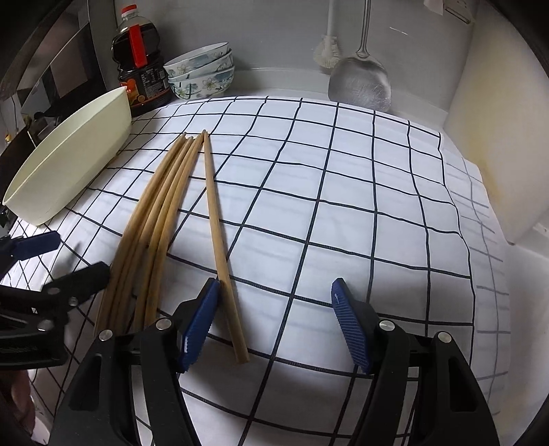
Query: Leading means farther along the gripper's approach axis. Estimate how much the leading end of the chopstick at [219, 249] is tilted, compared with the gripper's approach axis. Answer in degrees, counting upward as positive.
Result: 41
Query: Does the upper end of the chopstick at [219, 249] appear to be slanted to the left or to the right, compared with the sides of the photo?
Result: to the left
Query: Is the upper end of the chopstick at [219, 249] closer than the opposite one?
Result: no
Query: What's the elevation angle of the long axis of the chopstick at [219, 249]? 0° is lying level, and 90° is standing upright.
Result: 0 deg
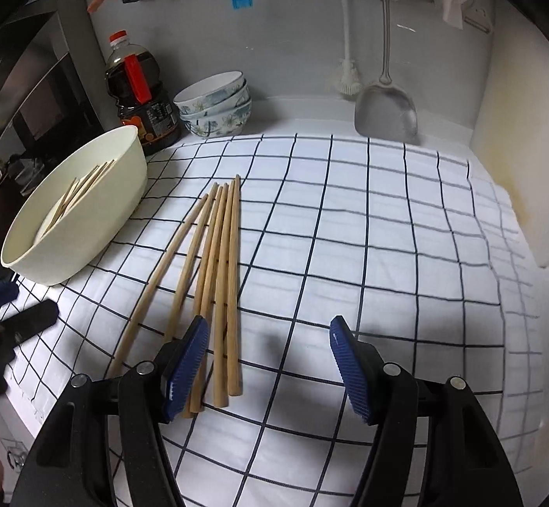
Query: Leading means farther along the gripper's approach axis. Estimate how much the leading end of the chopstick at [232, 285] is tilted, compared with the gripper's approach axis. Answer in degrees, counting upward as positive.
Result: 41
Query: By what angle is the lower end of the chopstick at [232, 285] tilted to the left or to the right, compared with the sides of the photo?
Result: 1 deg to the left
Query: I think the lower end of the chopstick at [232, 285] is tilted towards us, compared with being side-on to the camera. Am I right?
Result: yes
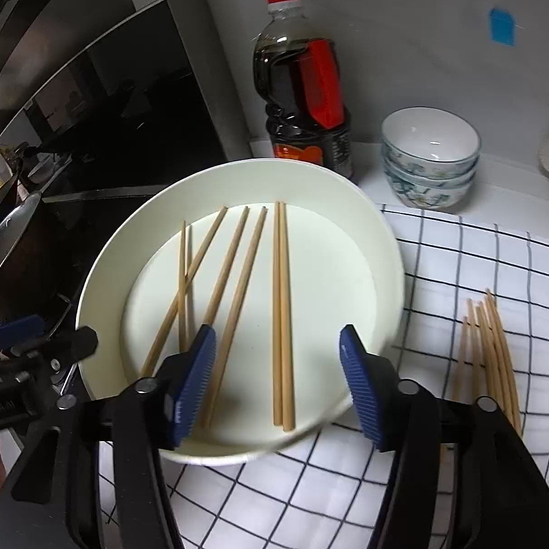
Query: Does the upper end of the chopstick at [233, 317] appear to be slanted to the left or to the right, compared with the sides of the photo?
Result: to the right
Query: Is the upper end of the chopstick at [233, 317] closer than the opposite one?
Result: no
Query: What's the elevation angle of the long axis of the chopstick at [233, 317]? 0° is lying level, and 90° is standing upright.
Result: 1 deg
